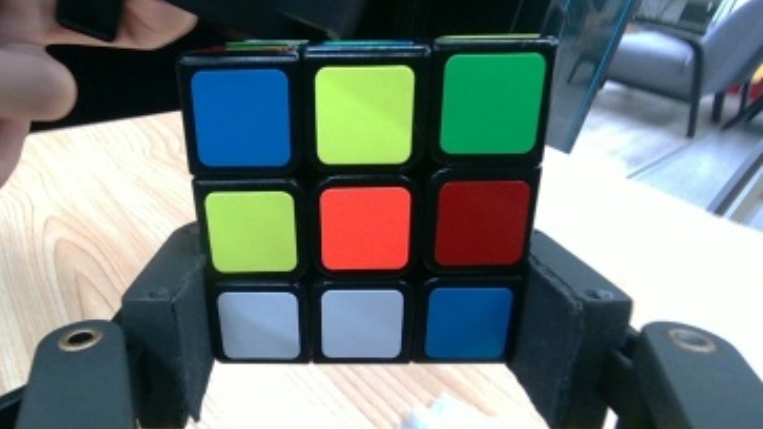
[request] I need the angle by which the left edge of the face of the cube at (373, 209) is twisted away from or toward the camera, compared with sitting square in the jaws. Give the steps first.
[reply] Normal (right, down, forward): x=0.09, y=0.33, z=-0.94
Line between the fingertips: x=0.99, y=0.01, z=0.15
Result: 3 degrees away
